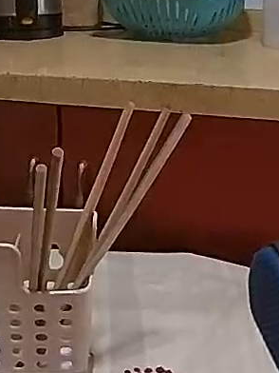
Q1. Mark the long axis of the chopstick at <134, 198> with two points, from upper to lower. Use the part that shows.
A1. <189, 114> and <77, 281>

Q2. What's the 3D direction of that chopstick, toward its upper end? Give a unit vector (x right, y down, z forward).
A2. x=0.55, y=-0.83, z=-0.14

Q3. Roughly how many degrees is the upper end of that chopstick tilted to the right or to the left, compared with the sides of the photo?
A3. Right by 34 degrees

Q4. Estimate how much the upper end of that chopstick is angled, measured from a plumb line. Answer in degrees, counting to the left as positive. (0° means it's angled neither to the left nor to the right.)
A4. -32

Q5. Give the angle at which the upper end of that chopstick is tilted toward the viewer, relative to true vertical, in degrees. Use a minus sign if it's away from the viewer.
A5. -12

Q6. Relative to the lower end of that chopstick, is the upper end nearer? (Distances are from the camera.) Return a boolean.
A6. True

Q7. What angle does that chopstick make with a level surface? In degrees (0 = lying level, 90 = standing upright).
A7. 56 degrees

